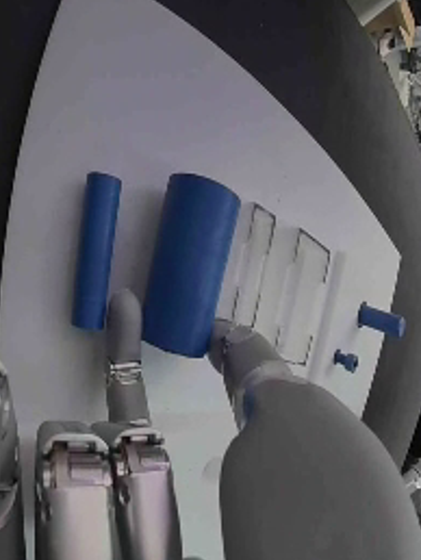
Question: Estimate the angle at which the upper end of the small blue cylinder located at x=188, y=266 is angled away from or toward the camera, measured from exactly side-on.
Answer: Toward the camera by 1 degree

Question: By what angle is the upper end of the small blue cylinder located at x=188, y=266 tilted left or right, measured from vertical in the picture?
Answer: Right by 13 degrees

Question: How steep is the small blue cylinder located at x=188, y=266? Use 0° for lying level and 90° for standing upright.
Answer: 6 degrees

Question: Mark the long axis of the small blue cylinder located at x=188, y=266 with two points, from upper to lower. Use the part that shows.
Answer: x=209, y=179 and x=169, y=351

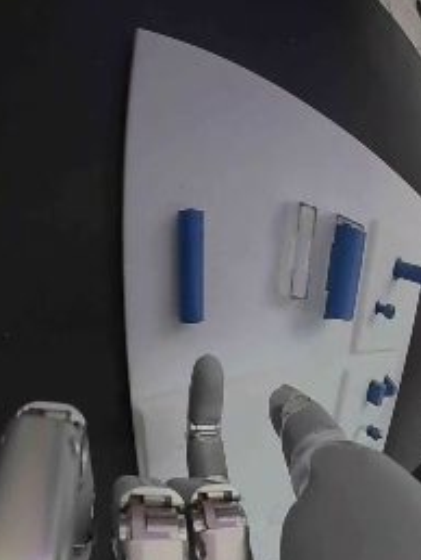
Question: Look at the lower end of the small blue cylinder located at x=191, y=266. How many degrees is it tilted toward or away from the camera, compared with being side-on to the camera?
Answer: Away from the camera by 6 degrees

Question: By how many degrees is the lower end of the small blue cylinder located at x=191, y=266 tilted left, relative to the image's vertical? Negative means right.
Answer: 0

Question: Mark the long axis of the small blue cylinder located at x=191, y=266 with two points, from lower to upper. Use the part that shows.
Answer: x=191, y=322 and x=191, y=209

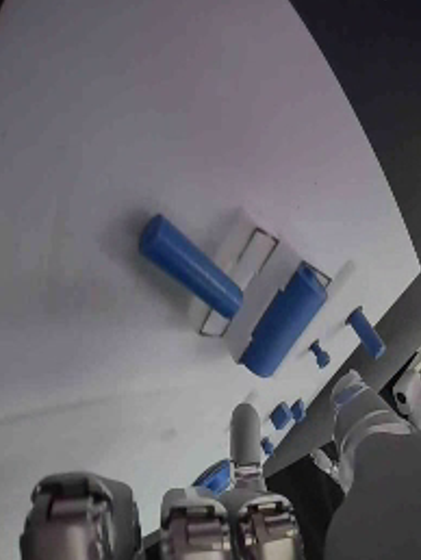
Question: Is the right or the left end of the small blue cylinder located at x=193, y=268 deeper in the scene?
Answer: The right end

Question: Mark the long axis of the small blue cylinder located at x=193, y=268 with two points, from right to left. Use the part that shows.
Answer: x=240, y=306 and x=143, y=230

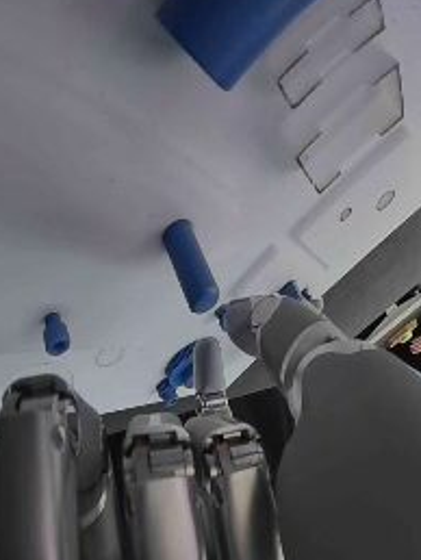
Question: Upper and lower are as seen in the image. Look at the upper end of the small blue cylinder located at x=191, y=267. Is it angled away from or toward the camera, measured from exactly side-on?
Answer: Away from the camera

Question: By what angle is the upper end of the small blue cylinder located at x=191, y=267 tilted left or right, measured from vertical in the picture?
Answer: Left by 22 degrees

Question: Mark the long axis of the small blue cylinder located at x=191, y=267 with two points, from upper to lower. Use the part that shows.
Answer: x=173, y=224 and x=209, y=310

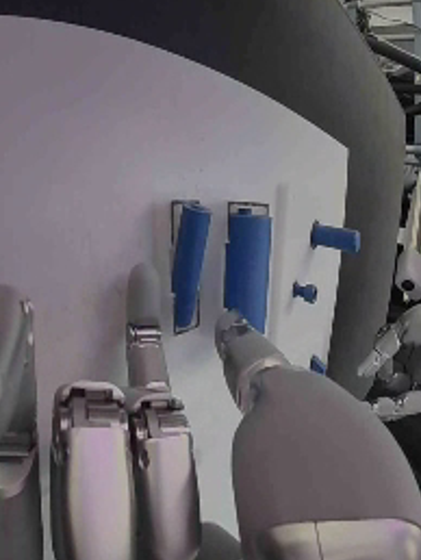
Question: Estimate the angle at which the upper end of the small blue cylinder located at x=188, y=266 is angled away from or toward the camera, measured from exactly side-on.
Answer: Toward the camera by 21 degrees

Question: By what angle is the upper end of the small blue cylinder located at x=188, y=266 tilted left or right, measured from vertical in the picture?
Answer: Right by 8 degrees

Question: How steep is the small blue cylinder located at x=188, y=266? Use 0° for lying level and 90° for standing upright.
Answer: 15 degrees

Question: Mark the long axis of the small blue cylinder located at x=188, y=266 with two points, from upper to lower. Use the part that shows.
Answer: x=196, y=203 and x=180, y=329

